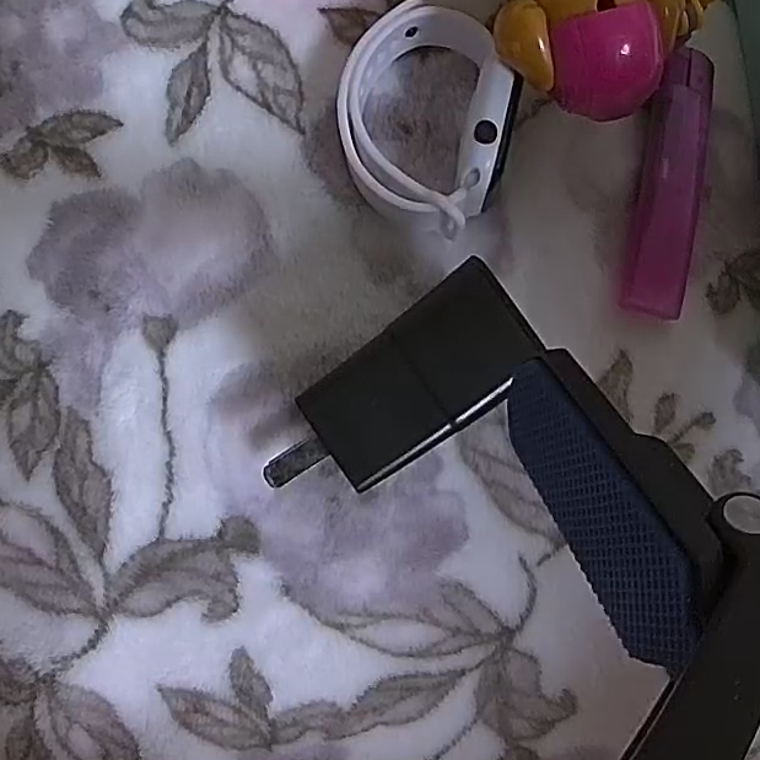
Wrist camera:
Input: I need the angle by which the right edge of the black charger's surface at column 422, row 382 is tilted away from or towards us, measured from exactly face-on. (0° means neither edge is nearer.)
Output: Away by 4°
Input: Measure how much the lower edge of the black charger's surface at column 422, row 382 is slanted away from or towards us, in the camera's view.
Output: Away by 1°
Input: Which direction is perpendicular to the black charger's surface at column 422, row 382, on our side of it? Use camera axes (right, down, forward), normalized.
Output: [0.02, 0.01, -1.00]
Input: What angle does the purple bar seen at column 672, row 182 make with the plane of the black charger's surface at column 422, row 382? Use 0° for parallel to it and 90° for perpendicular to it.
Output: 1°
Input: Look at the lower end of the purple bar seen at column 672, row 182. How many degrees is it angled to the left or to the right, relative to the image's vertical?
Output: Left by 9°
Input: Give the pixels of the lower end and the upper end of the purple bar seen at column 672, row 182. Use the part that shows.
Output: column 645, row 315 and column 688, row 48
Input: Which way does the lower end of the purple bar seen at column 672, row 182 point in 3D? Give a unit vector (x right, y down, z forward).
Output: [-0.32, 0.95, -0.02]
